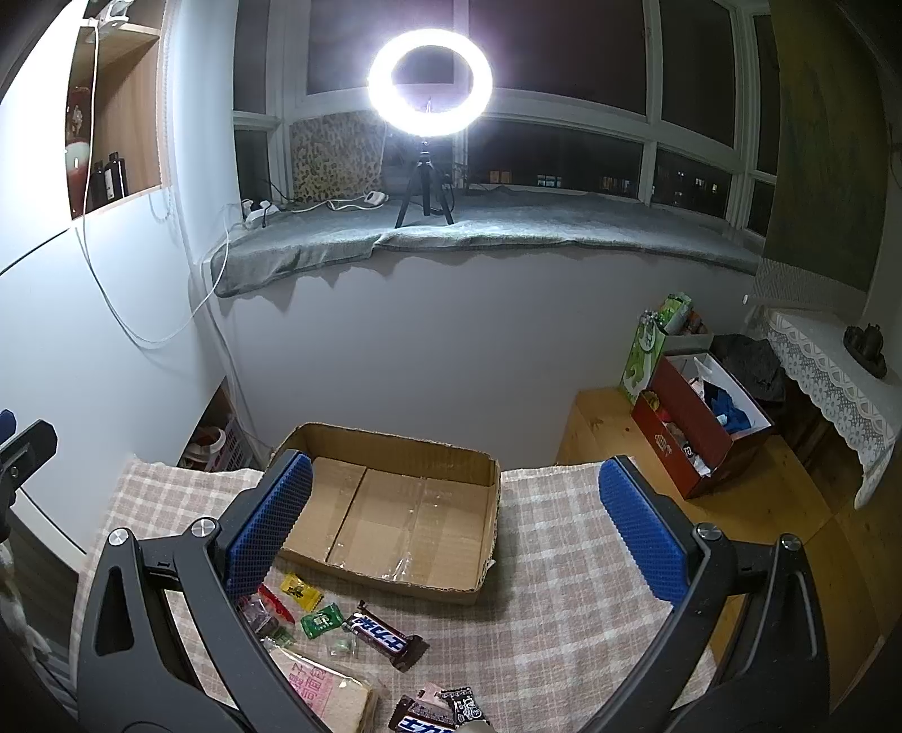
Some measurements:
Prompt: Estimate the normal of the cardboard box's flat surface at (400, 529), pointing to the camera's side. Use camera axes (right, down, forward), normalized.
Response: [0.00, -0.80, -0.60]

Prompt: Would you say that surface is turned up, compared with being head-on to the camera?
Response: yes

